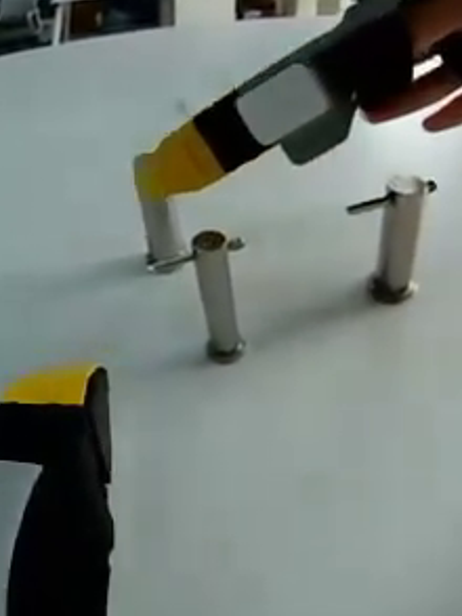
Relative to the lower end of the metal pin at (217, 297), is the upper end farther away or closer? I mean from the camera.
closer

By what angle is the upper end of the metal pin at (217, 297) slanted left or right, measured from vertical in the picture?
10 deg left

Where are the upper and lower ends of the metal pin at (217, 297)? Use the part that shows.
(206, 231) and (229, 362)

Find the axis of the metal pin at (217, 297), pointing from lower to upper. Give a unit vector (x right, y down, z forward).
x=-0.10, y=-0.72, z=-0.69

